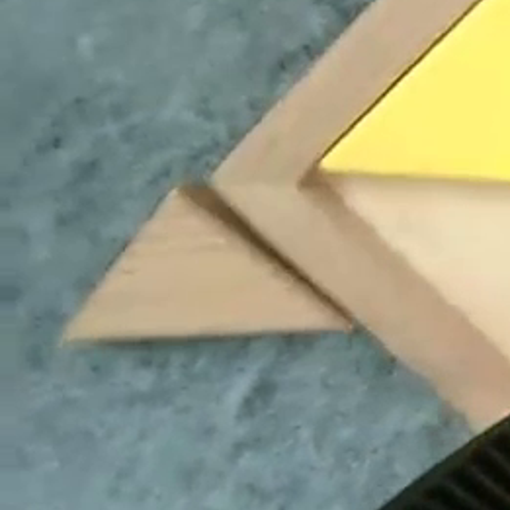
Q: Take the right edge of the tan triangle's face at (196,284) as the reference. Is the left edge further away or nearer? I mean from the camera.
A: Further away.
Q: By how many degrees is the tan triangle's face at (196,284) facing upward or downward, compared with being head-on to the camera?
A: 24° downward.
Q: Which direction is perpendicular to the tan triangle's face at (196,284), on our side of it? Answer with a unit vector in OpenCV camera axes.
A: [-0.36, 0.34, -0.87]
